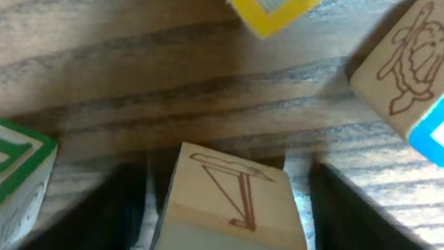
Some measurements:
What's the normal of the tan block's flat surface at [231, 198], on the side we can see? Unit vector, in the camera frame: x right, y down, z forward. x=0.30, y=-0.85, z=-0.44
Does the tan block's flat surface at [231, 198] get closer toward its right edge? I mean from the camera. no
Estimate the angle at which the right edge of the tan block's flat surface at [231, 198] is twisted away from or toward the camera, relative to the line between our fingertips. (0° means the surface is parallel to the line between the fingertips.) away by 17°
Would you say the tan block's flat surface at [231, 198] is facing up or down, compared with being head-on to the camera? up
